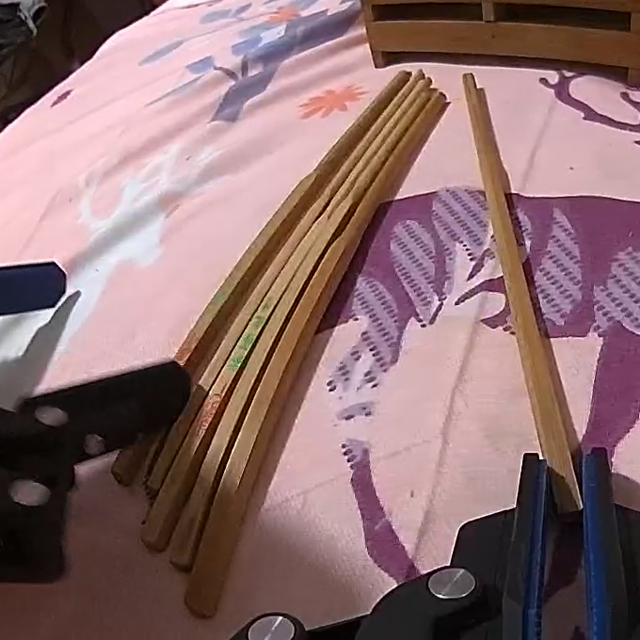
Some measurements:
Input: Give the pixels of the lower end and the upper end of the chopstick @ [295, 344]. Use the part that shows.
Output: [190, 611] and [438, 92]
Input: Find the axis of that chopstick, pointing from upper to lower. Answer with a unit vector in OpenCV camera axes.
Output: x=-0.39, y=0.77, z=-0.51
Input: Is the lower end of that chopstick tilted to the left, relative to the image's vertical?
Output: Yep
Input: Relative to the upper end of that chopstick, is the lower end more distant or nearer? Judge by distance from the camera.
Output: Nearer
